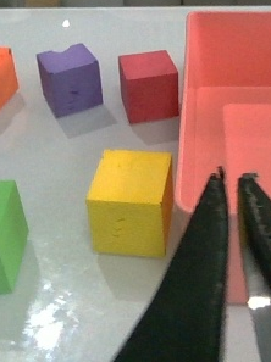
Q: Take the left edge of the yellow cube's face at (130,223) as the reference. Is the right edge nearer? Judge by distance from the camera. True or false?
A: True
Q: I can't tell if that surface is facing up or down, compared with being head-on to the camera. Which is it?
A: Down
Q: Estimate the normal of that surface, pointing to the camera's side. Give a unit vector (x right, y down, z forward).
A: x=-0.16, y=0.70, z=-0.70
